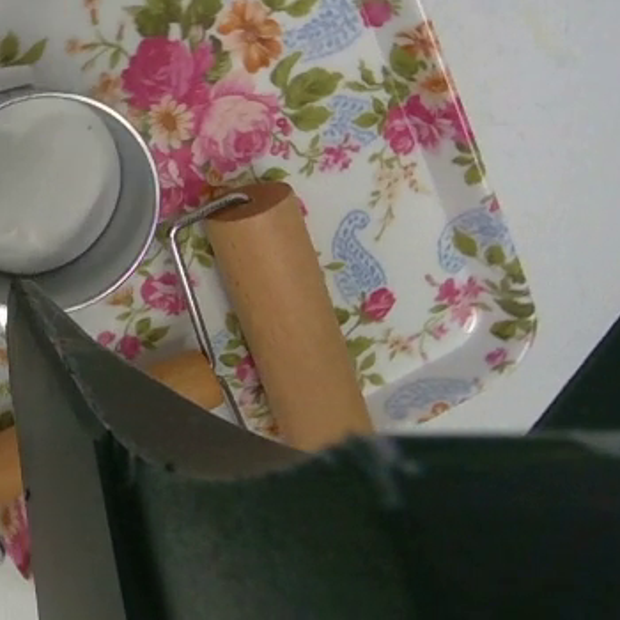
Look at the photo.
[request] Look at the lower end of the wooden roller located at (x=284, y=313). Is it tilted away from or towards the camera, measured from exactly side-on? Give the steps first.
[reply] Ends: lower (x=329, y=447); upper (x=241, y=189)
Axis, upper to lower (right, down, forward): x=0.23, y=0.83, z=0.51
Result: Away
